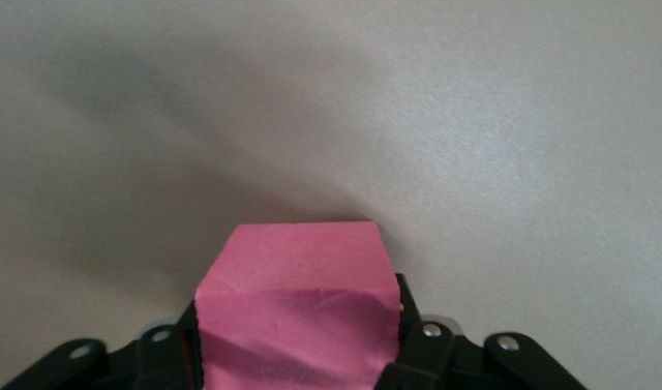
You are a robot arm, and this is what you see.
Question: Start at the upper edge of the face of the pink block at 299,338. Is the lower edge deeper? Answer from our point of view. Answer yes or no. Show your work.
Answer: Normal (right, down, forward): [0.01, 0.25, -0.97]
Result: Yes

